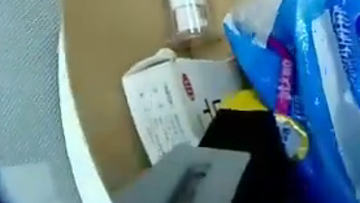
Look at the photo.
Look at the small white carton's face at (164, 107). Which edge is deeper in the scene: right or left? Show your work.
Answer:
Normal (right, down, forward): x=-0.59, y=0.10, z=-0.80
Result: left
